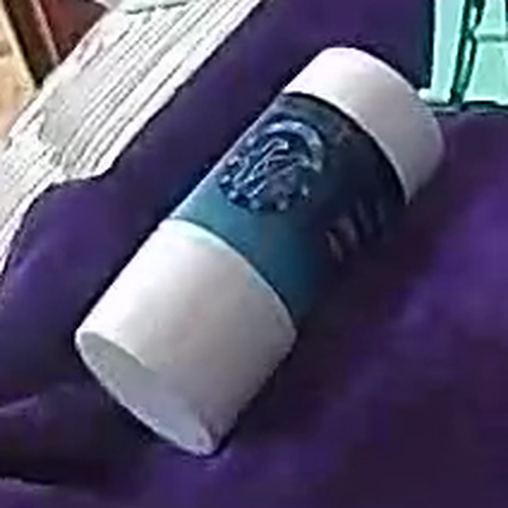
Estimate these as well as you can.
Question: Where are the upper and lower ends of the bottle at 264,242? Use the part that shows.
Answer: 408,78 and 130,415

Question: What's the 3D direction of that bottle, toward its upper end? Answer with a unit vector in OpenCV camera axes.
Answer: (0.62, -0.72, 0.32)

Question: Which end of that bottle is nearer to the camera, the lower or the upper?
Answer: The lower end.

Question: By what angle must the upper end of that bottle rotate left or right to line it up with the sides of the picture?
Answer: Turn it left by 40°.

